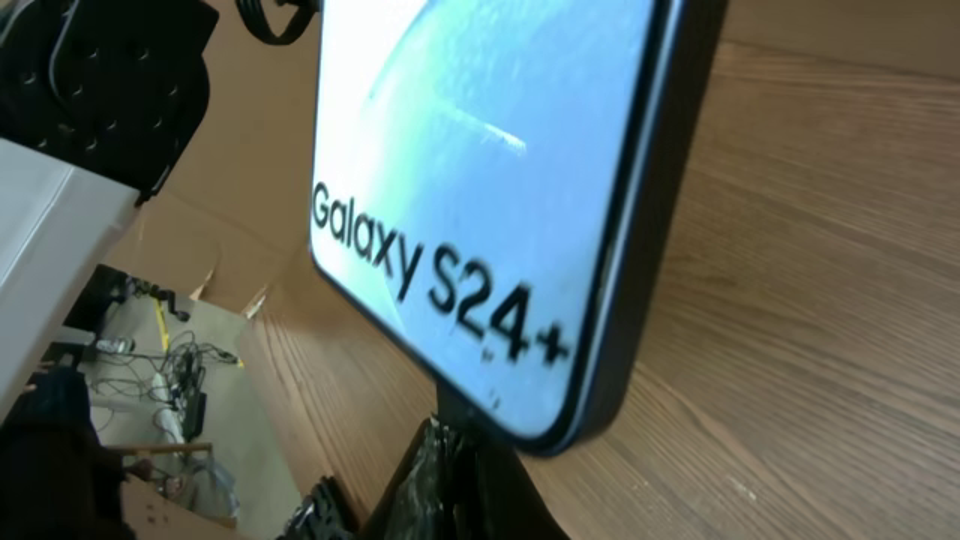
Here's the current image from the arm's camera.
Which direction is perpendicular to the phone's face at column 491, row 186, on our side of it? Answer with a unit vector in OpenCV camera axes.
[-0.72, 0.05, -0.69]

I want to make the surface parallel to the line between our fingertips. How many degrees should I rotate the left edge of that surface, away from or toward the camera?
Turn it toward the camera by 46°

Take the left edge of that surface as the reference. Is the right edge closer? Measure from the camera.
Yes

